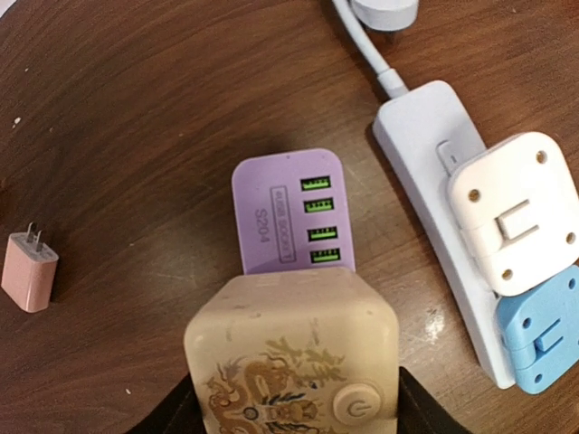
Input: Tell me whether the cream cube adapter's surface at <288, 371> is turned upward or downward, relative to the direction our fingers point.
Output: up
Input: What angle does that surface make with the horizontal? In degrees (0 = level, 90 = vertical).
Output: 5 degrees
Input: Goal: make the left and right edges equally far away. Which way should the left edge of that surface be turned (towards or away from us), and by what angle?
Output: turn it towards us by 2 degrees
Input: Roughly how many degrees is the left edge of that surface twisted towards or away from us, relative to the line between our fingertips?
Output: 0 degrees
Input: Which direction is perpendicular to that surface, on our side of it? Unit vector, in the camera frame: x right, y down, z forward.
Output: x=-0.03, y=-0.06, z=-1.00
